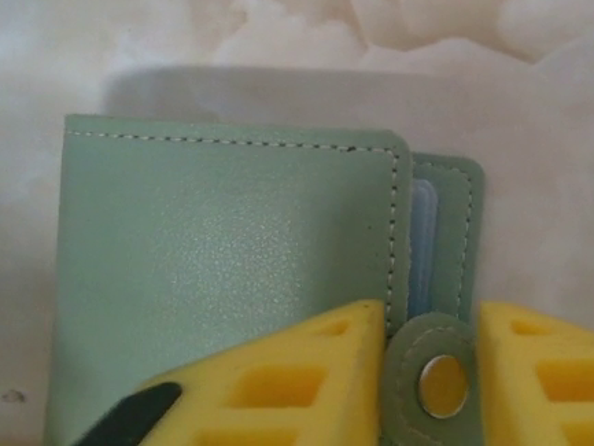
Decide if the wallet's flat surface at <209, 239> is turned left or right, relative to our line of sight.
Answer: left
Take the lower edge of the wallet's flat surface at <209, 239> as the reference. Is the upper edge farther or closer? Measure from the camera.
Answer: closer
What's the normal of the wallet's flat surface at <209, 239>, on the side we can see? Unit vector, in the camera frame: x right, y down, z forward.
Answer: (-0.34, 0.22, -0.92)
